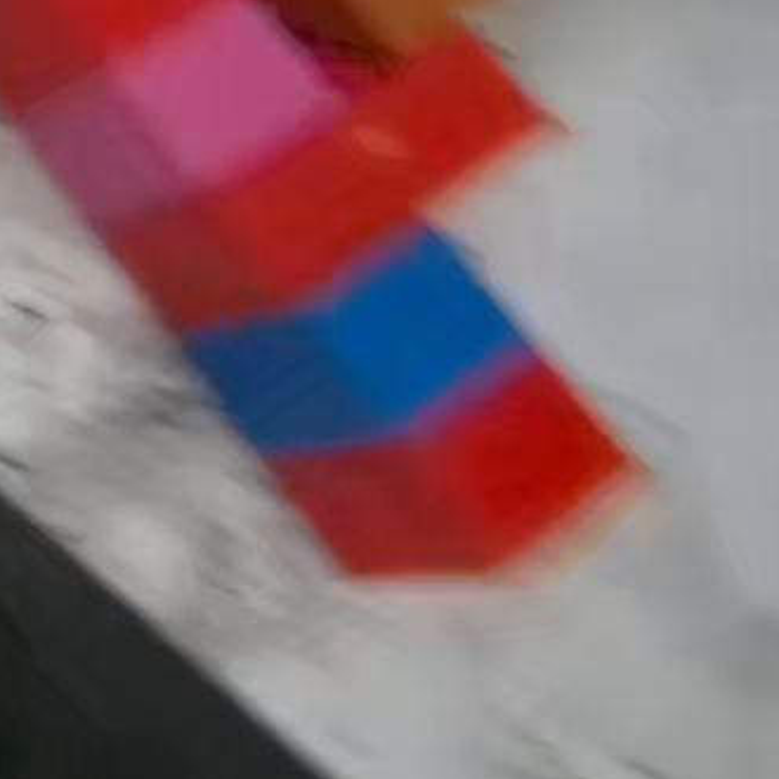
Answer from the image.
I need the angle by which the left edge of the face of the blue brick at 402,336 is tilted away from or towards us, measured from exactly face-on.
towards us by 36°
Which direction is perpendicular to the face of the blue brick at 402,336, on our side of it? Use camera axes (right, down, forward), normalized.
[0.57, -0.18, -0.80]
